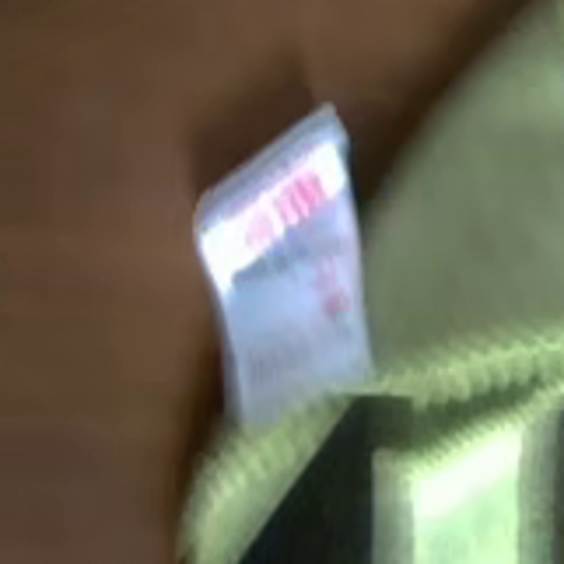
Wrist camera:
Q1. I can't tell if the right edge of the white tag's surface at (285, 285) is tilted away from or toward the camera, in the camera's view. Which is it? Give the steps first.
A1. Normal (right, down, forward): [0.42, 0.18, -0.89]
Result: Away from the camera

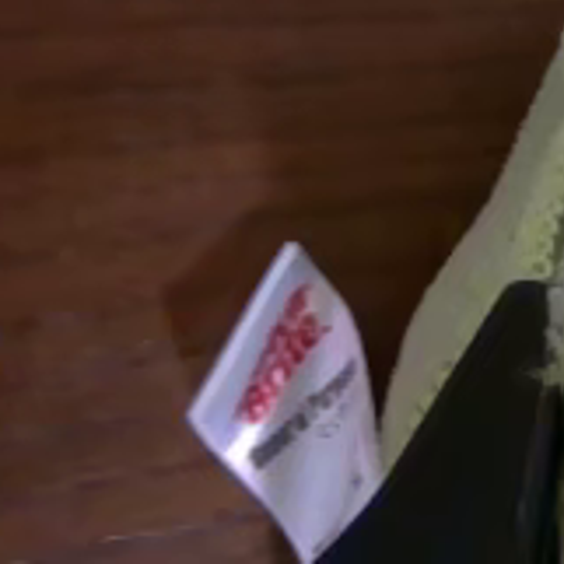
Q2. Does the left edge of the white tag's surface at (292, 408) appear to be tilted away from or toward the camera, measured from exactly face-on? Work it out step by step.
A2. Normal (right, down, forward): [0.23, 0.11, -0.97]
Result: Toward the camera

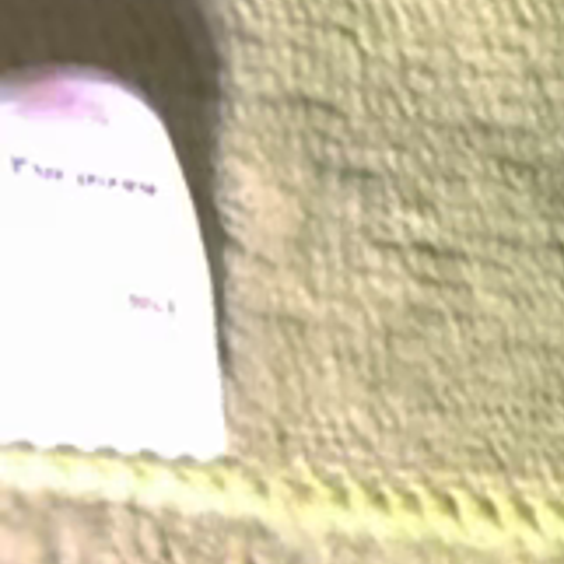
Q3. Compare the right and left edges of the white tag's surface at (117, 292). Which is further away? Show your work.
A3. Normal (right, down, forward): [-0.45, 0.46, -0.77]
Result: The left edge

